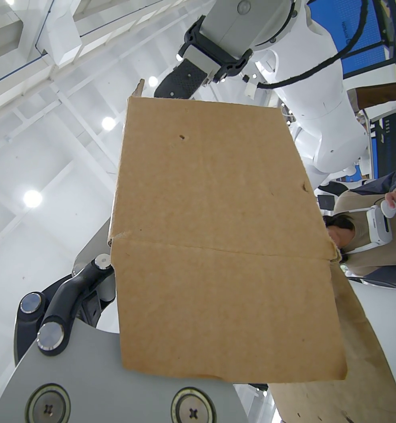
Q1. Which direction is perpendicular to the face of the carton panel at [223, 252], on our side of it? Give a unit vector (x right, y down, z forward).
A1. (0.29, -0.38, -0.88)

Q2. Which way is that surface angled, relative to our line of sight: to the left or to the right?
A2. Right.

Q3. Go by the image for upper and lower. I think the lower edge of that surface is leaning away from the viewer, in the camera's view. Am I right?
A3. No.

